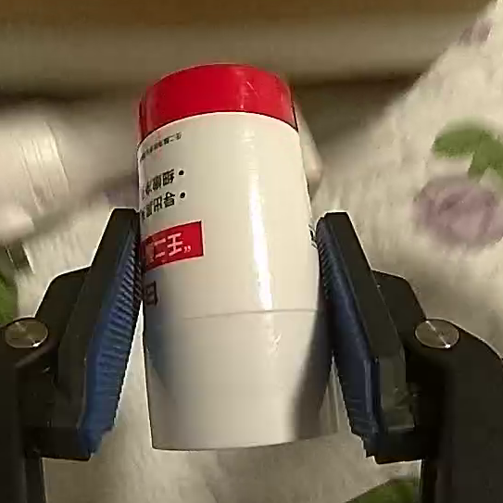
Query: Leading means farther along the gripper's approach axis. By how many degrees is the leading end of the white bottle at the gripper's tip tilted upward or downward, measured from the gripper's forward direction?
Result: upward by 44 degrees
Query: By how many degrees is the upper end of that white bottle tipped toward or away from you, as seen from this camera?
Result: away from me by 15 degrees
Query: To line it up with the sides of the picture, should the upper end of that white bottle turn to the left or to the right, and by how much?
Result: turn it to the right by 2 degrees
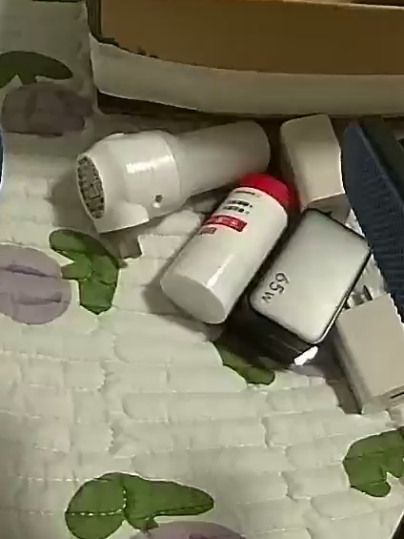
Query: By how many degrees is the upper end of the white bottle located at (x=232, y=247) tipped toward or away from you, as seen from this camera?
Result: away from me by 30 degrees
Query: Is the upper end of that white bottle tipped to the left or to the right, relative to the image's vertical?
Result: to the right
